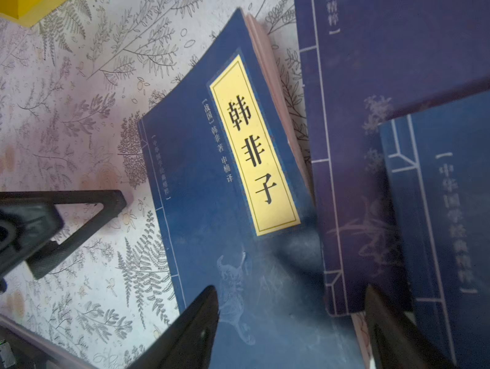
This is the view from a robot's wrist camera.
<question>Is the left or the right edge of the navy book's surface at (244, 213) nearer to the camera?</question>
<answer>right</answer>
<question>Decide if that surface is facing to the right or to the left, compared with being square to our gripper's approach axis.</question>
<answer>left</answer>
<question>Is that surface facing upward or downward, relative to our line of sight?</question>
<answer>down</answer>
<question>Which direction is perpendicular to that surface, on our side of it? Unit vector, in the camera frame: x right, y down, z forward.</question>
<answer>(-0.62, 0.08, -0.78)</answer>
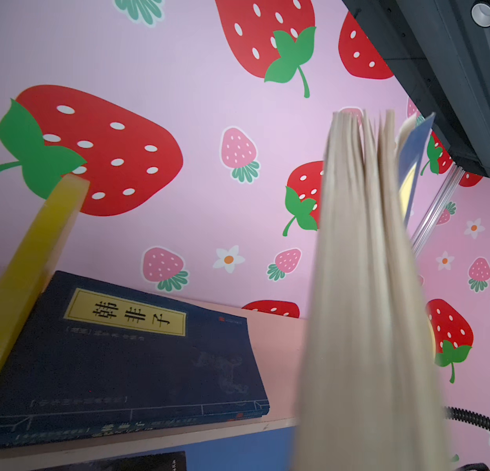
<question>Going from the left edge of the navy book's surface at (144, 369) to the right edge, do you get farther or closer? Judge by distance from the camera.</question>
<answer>farther</answer>
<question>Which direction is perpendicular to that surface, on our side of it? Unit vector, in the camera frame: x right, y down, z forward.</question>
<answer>(0.49, -0.79, -0.37)</answer>
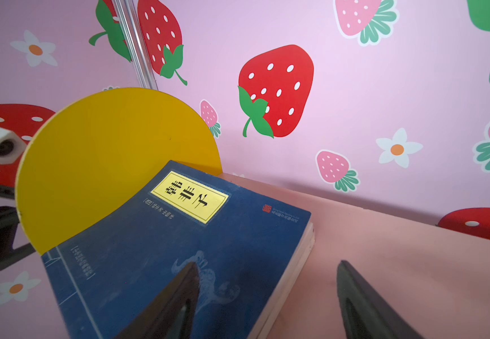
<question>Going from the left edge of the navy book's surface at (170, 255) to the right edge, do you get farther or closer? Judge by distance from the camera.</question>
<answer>closer</answer>
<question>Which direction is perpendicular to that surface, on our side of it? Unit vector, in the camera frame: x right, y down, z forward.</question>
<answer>(-0.22, -0.83, -0.52)</answer>
